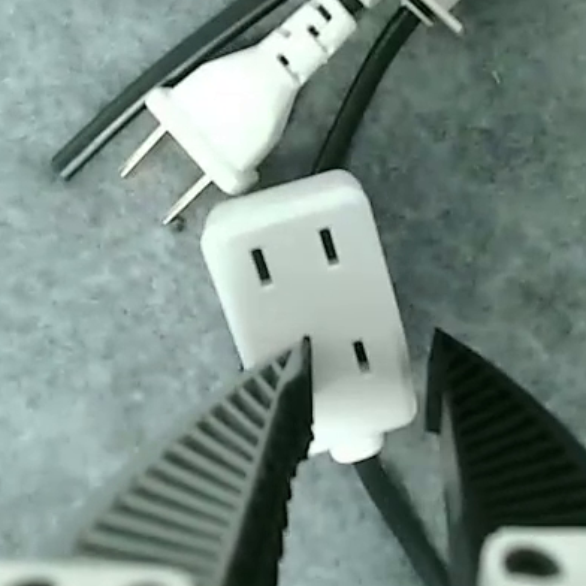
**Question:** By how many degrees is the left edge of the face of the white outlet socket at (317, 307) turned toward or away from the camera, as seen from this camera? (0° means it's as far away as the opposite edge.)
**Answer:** away by 6°

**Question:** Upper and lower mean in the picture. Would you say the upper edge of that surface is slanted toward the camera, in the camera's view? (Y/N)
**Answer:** Y

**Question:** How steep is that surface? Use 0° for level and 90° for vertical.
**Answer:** 4°

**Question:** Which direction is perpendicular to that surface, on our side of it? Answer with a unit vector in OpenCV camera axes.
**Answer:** x=-0.13, y=0.30, z=-0.95

